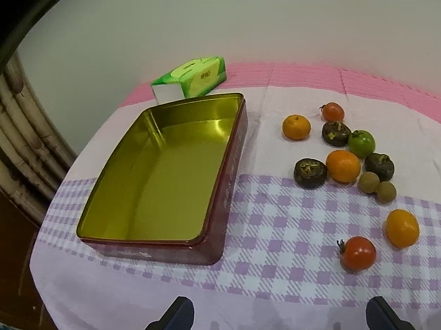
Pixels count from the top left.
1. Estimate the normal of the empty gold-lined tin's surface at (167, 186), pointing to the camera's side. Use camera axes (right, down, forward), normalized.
x=-0.22, y=-0.69, z=-0.69
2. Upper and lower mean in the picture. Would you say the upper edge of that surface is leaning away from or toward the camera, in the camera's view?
Away.
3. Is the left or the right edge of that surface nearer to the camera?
Right.
